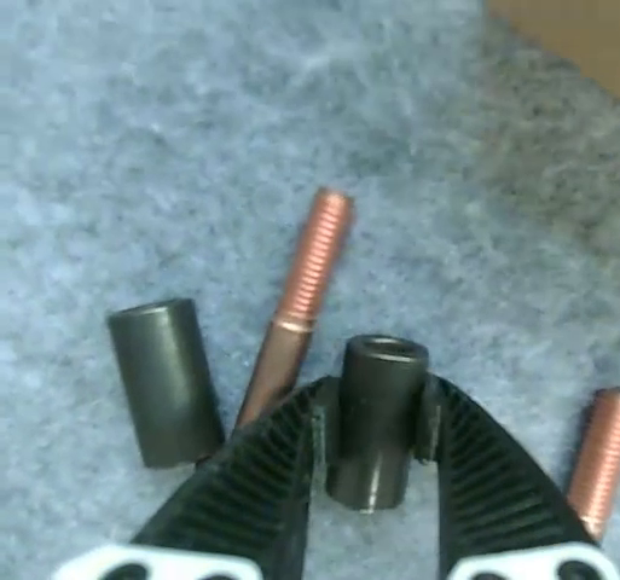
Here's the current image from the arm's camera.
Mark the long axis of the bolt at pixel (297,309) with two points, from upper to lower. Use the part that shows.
(339,191) and (253,431)

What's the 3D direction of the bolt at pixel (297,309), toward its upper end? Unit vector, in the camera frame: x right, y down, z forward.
[0.33, -0.93, -0.16]

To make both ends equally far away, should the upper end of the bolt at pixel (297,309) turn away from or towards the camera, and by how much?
turn it away from the camera by 12°

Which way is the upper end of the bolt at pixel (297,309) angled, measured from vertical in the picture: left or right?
right

